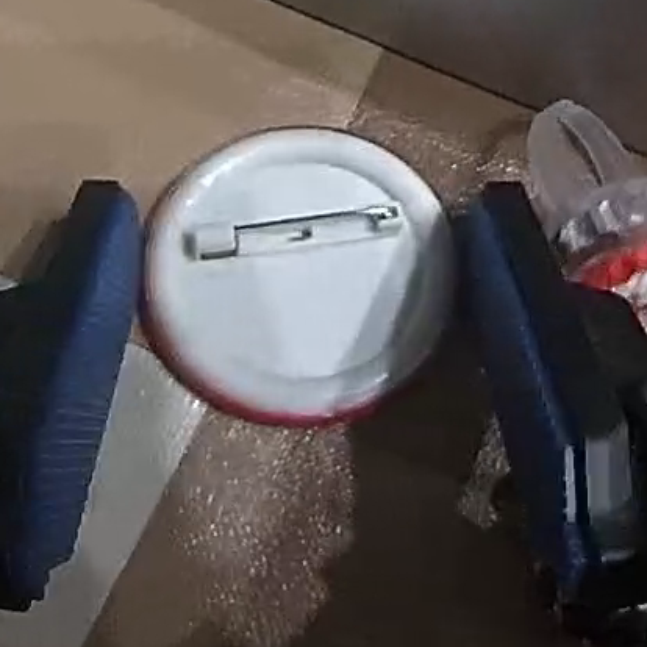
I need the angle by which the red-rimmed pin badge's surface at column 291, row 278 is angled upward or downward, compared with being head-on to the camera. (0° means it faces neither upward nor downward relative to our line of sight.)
Upward by 16 degrees
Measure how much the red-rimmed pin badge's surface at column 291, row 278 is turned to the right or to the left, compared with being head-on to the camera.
0 degrees
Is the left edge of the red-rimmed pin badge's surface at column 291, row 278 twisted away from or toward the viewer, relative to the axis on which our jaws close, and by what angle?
0 degrees
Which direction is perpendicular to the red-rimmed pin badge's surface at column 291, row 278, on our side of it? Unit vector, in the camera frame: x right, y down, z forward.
(0.02, -0.24, -0.97)
